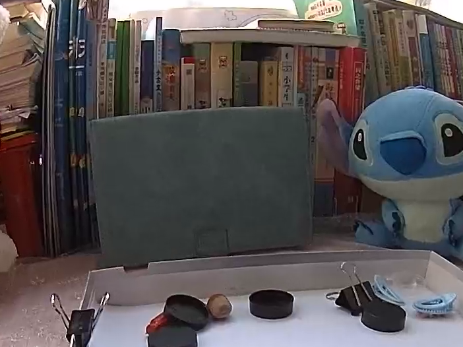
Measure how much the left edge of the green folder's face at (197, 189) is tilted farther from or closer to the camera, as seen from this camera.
Closer by 10°.
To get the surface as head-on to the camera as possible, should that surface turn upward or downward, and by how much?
Turn it down by 2°.
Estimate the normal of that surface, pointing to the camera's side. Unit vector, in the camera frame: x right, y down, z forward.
x=0.24, y=-0.06, z=-0.97
